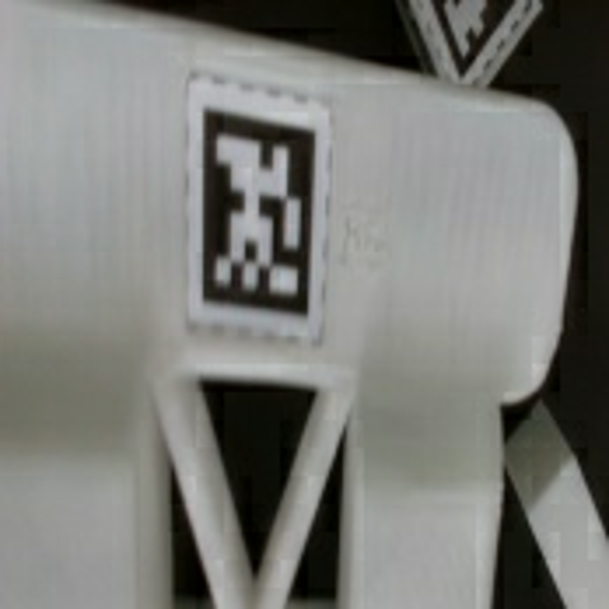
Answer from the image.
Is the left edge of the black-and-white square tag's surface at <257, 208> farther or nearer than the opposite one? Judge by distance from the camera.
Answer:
farther
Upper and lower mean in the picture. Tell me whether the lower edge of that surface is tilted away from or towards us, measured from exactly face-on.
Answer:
away
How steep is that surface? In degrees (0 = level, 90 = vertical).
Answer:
11 degrees
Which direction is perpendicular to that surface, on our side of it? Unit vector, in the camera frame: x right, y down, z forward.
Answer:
(-0.12, 0.42, -0.90)
